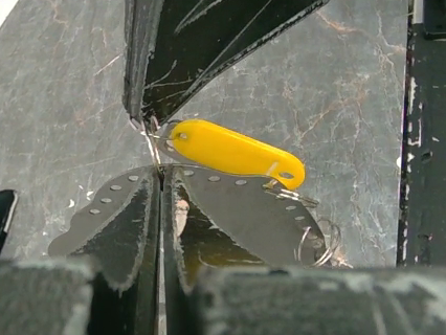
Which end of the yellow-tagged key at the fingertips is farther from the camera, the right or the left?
right
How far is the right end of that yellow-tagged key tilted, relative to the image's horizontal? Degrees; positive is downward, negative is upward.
16
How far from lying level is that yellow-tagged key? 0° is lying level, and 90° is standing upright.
44 degrees
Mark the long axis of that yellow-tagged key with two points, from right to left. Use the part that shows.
(305, 174) and (169, 136)
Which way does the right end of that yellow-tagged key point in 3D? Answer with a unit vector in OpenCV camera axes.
[0.89, 0.24, 0.39]
